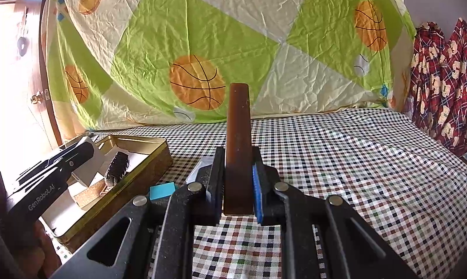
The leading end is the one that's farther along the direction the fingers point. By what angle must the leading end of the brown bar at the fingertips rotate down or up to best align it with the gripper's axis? turn it down by 37°
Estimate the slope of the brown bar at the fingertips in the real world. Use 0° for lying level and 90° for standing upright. 36°
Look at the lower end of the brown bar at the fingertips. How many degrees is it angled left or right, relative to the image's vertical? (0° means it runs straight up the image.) left by 1°
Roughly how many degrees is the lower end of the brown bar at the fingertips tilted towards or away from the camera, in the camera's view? towards by 28°
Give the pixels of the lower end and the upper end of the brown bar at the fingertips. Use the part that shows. (238, 215) and (240, 83)
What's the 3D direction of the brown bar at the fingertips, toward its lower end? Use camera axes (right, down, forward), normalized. (-0.03, 0.89, -0.45)
